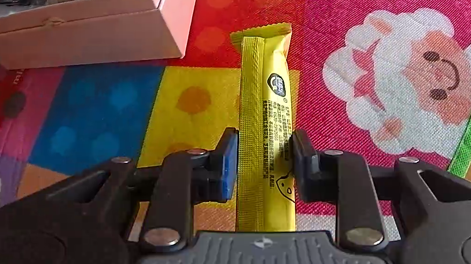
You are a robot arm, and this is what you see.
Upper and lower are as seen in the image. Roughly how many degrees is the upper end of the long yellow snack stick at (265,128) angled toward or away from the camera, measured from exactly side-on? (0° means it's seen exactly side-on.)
19 degrees away from the camera
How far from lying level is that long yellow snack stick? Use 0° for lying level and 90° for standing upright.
7 degrees
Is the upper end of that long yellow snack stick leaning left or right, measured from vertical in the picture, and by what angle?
1 degree left
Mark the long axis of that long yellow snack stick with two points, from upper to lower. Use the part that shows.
(264,23) and (266,232)
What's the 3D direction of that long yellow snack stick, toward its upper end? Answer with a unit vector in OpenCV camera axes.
x=0.02, y=-0.96, z=0.28
